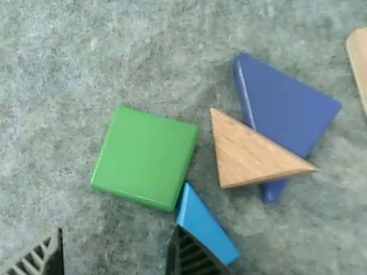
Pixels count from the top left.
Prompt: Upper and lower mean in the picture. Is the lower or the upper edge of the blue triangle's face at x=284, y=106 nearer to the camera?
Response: lower

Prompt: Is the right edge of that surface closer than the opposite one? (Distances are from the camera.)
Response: no

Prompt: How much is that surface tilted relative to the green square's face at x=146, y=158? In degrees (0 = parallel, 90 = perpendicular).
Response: 1°

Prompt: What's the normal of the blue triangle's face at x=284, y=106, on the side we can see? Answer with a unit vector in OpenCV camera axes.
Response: [0.12, -0.31, -0.94]

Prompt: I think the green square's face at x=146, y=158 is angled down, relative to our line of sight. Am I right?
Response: no

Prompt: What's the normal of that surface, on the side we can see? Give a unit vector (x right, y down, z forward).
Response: [0.10, -0.31, -0.95]

